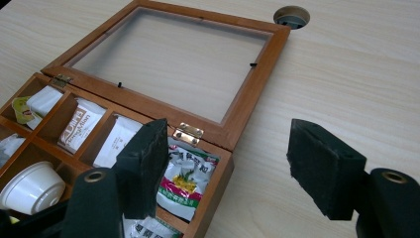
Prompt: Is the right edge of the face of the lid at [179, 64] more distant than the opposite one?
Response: No

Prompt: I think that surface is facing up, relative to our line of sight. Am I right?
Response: Yes

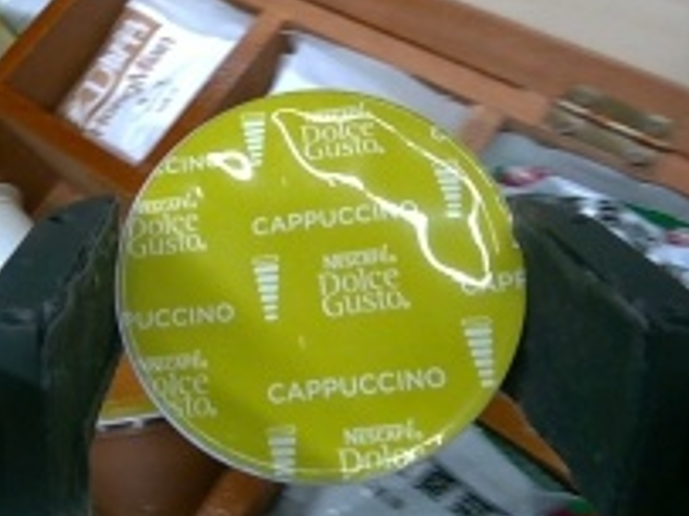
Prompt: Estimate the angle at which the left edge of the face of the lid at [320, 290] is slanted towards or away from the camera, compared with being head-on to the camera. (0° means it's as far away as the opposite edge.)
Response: 0°

